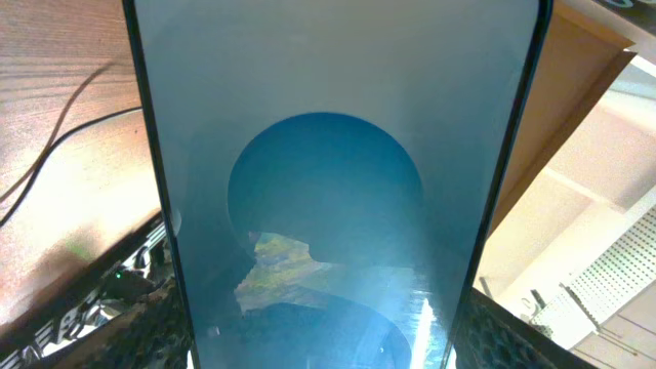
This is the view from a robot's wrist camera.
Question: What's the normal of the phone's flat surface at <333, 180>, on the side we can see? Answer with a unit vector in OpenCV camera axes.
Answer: [-0.01, 0.37, -0.93]

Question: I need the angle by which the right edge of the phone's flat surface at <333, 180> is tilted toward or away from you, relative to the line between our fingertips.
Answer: 1° toward

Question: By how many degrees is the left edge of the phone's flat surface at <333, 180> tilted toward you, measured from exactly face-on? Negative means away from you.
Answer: 0

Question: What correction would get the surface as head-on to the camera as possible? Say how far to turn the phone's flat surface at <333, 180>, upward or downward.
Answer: turn it 21° up

